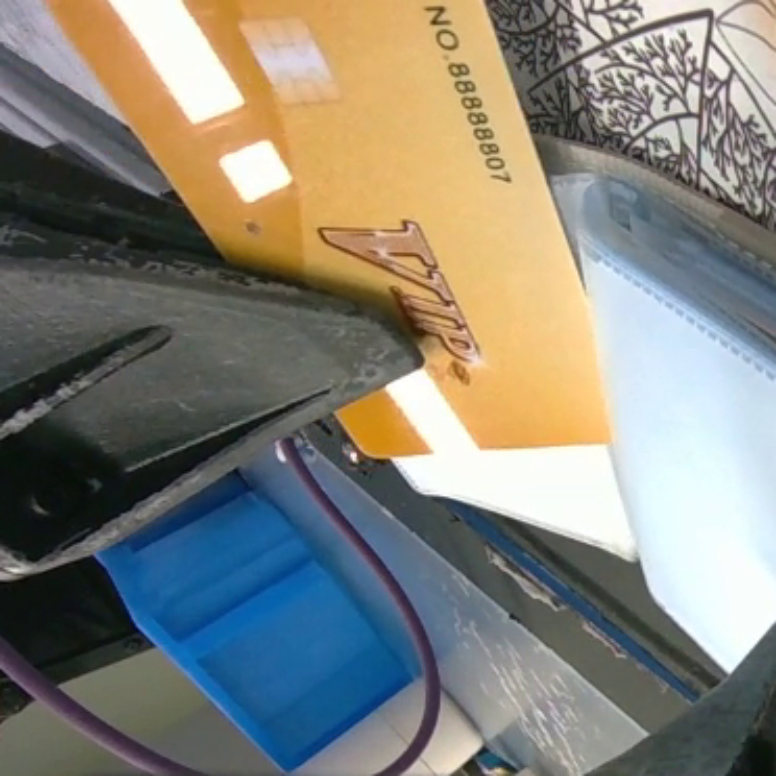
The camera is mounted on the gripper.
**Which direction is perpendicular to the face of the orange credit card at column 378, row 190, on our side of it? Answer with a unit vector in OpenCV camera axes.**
x=-0.39, y=0.65, z=-0.65

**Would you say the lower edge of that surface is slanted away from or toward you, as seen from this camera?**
away from me

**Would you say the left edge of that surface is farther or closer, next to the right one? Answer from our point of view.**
farther

